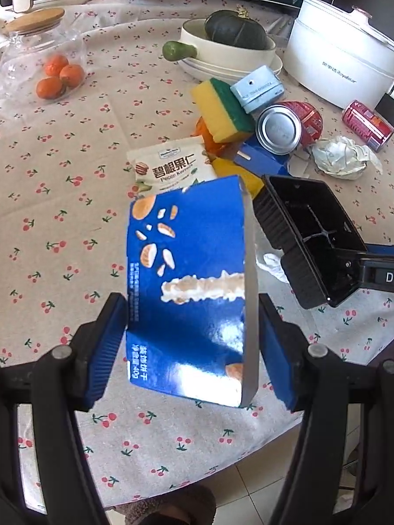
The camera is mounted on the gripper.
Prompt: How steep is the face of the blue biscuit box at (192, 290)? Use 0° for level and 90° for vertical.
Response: 38°

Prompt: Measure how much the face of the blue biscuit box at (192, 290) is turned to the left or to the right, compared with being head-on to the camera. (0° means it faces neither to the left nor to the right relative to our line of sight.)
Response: to the left by 28°

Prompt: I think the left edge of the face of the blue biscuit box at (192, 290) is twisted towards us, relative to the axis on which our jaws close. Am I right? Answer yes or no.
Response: no

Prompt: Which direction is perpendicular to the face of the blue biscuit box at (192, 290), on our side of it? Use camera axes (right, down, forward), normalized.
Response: (-0.45, -0.13, -0.88)

